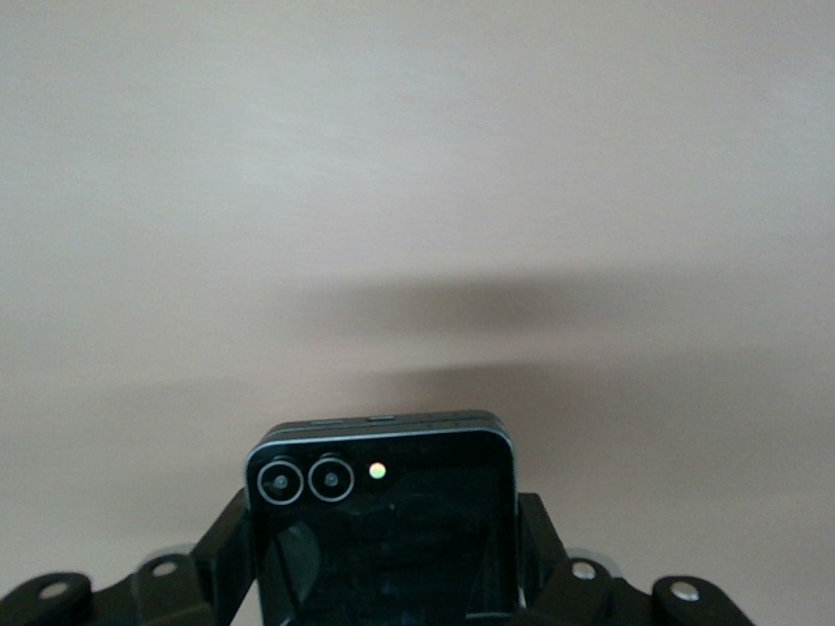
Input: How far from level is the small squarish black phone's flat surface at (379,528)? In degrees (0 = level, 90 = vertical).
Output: 8 deg
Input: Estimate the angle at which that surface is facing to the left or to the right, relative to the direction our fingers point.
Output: right by 1 deg
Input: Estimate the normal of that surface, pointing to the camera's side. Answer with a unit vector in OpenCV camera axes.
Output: x=0.01, y=0.05, z=-1.00
